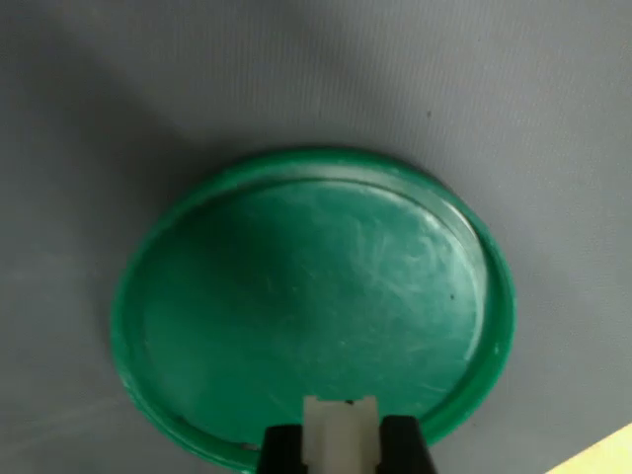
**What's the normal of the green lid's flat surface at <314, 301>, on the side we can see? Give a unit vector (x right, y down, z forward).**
[0.08, 0.47, -0.88]

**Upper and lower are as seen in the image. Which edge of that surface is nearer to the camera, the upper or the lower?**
the upper edge

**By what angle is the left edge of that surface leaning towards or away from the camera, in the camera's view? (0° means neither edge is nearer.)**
towards the camera by 6 deg

